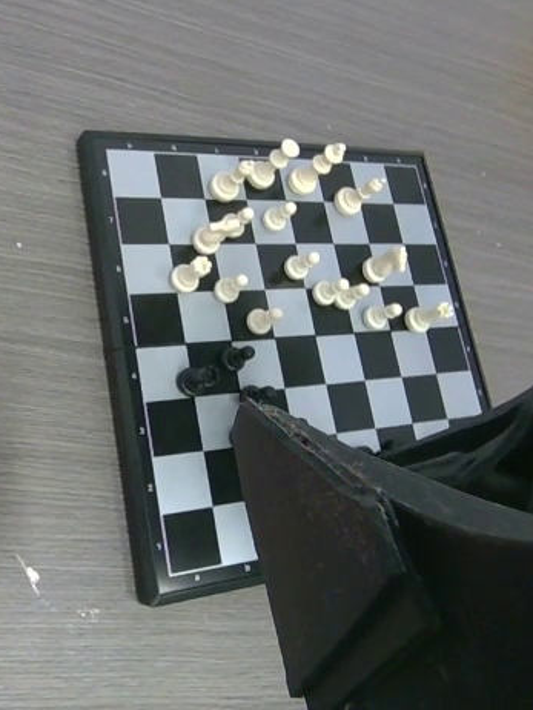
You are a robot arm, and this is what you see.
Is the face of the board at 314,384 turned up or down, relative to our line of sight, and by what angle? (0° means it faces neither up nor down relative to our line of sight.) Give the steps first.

Normal (right, down, forward): x=0.55, y=-0.22, z=-0.81
Result: 13° up.

